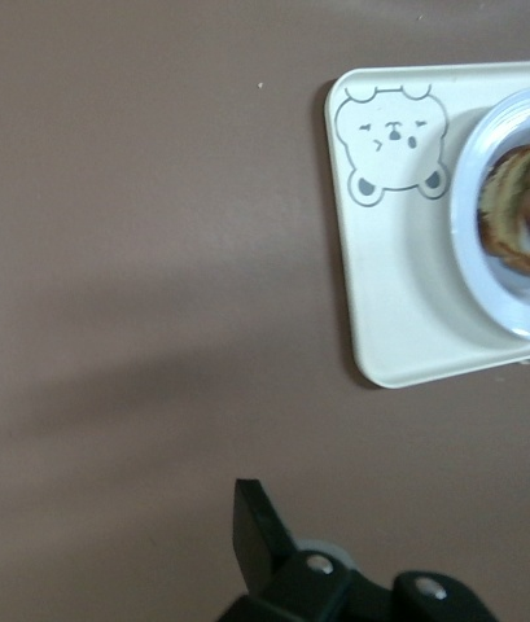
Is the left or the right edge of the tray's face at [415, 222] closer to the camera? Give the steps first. Normal (right, down, forward): [0.49, -0.01, -0.87]
Result: left
